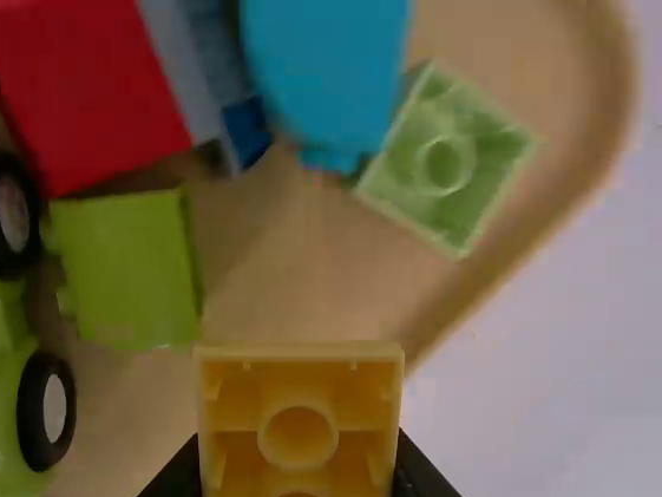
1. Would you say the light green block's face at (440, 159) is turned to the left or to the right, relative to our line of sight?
right
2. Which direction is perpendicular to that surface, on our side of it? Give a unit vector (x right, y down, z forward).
[0.23, 0.24, -0.94]
